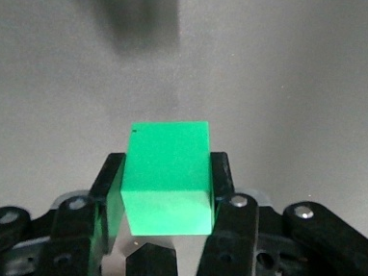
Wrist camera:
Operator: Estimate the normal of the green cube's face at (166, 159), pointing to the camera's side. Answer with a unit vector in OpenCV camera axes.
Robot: [-0.01, -0.66, -0.75]
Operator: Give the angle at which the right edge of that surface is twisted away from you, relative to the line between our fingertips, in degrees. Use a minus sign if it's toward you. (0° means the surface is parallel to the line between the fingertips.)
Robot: 1
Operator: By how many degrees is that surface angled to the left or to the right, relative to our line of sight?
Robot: Left by 3 degrees.
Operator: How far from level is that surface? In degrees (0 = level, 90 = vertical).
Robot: 89 degrees.
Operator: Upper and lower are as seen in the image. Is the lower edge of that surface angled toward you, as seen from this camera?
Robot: Yep.
